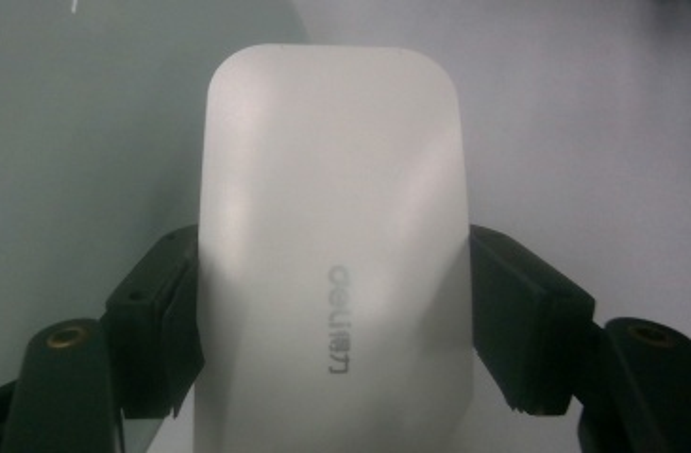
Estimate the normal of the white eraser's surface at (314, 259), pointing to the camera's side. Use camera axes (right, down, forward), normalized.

[0.12, -0.16, -0.98]

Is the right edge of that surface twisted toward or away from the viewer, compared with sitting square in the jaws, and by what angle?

0°

